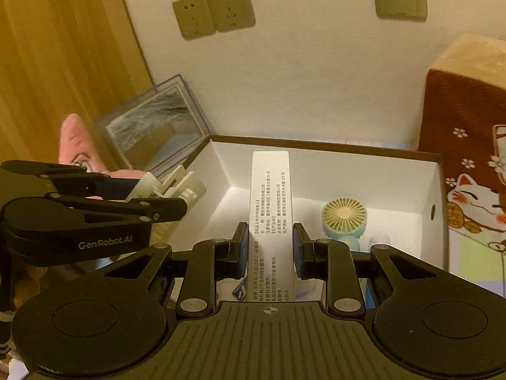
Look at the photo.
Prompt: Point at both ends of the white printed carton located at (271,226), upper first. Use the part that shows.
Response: (270,150) and (273,302)

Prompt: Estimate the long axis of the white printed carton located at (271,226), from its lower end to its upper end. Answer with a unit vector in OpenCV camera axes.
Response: (0.03, -0.84, 0.54)

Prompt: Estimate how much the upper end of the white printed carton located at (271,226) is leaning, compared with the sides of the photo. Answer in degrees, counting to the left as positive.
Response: 1

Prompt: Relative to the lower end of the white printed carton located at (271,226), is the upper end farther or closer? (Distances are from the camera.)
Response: Farther

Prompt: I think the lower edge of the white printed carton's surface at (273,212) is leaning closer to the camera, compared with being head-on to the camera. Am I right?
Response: Yes

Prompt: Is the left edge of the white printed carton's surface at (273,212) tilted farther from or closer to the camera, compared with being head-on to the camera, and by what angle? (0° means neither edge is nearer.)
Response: 1 deg farther from the camera

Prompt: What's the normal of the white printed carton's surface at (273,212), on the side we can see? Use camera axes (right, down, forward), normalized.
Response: (-0.08, -0.55, -0.83)

